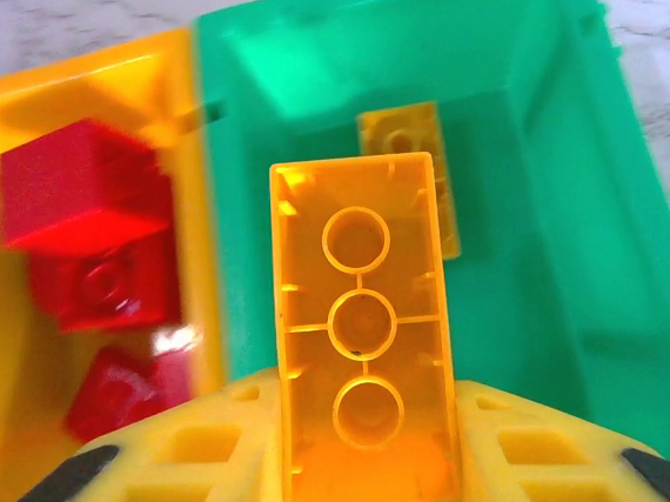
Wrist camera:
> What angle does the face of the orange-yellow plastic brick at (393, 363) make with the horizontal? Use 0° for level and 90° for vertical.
4°
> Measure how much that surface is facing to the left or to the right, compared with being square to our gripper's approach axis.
6° left
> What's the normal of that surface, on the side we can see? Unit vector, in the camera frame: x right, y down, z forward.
[-0.16, -0.20, -0.97]
